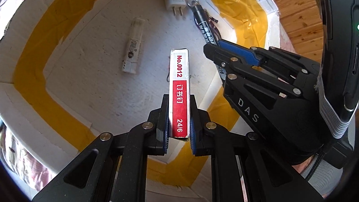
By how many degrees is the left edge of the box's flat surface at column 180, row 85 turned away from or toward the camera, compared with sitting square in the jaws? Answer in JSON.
{"direction": "away", "degrees": 4}
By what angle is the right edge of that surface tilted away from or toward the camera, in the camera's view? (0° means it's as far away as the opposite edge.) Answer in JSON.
{"direction": "toward", "degrees": 2}
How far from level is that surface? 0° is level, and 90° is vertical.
33°.
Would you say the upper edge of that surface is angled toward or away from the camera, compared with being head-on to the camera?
Away.
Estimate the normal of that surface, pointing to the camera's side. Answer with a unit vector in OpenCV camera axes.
(-0.03, -0.18, -0.98)
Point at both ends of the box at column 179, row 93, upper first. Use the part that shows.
column 180, row 48 and column 178, row 138
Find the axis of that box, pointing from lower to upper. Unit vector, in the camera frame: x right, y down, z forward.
(0.01, -0.99, 0.16)
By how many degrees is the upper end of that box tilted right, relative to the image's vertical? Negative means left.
1
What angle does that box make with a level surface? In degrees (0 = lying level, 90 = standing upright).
13°.
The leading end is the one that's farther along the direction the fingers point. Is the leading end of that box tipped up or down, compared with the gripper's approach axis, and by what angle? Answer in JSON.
{"direction": "up", "degrees": 50}
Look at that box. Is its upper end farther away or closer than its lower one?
Farther away.
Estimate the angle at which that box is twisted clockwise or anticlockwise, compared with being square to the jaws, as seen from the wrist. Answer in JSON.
{"direction": "clockwise", "degrees": 1}
